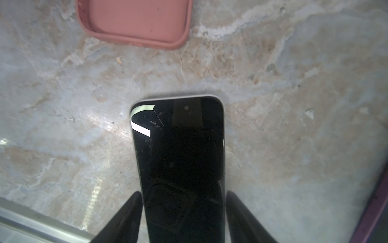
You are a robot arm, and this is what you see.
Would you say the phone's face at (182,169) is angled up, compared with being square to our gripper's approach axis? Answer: Yes.
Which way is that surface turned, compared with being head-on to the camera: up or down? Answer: Down.
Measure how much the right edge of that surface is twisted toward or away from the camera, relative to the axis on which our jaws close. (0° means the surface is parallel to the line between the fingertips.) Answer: 2° toward.
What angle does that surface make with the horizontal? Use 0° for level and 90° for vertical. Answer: 1°.
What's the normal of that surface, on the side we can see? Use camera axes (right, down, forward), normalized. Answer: (0.05, 0.22, -0.97)
